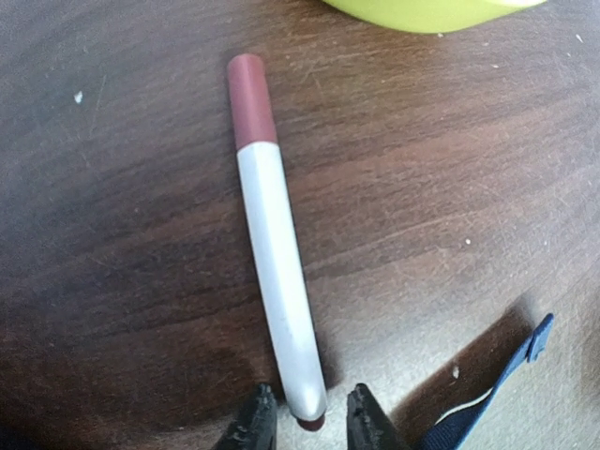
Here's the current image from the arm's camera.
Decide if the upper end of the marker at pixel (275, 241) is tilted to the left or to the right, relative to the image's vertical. To the left
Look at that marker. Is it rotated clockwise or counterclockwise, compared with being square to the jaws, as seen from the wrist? Counterclockwise
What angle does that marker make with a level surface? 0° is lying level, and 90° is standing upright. 2 degrees
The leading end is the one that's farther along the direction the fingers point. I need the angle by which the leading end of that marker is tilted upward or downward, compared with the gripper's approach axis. 66 degrees upward
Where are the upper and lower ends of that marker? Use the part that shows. (244, 54) and (313, 426)
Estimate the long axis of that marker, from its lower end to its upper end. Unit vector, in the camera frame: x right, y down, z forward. (-0.18, -0.98, 0.02)
